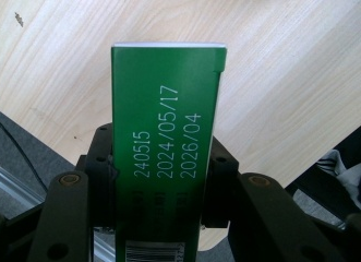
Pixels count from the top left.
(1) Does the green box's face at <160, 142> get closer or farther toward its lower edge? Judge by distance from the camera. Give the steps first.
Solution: Normal (right, down, forward): (0.16, 0.32, -0.93)
Result: Farther
